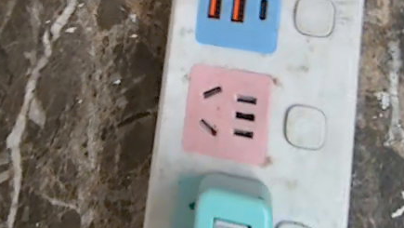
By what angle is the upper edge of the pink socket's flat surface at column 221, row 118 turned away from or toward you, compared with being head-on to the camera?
Toward by 3°
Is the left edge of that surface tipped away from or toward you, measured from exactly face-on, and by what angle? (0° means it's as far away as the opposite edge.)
Away by 4°
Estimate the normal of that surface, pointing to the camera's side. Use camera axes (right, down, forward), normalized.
[-0.09, 0.04, -0.99]
